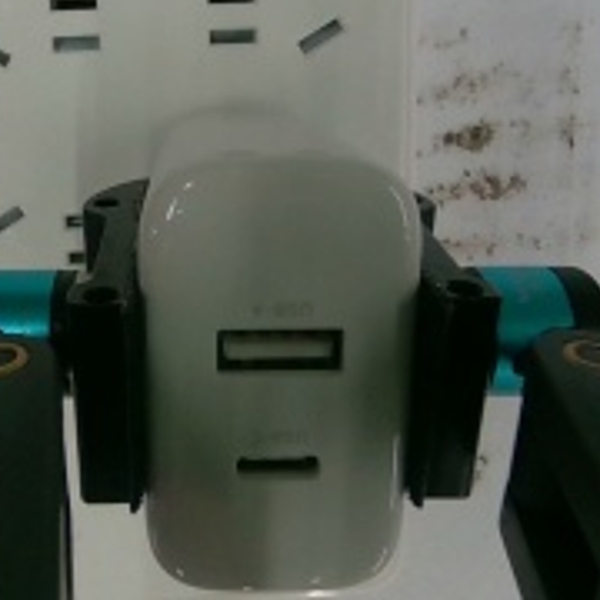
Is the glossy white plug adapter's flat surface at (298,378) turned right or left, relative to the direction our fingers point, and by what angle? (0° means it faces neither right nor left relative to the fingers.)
0 degrees
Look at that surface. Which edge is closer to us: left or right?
the left edge
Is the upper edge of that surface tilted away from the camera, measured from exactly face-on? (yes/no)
no
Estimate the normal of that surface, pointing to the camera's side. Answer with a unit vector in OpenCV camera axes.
[0.16, 0.34, -0.92]
